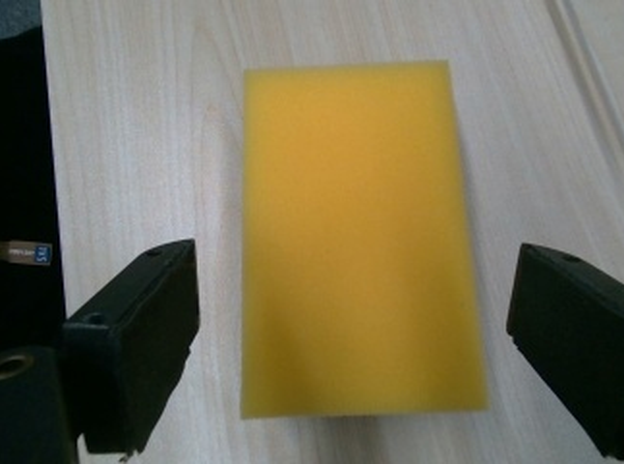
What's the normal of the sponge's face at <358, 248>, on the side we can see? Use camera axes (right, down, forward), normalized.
[-0.04, -0.21, -0.98]
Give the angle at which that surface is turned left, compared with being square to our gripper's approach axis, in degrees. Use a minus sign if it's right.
3
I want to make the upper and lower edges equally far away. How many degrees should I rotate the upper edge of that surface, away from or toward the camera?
turn it 10° toward the camera
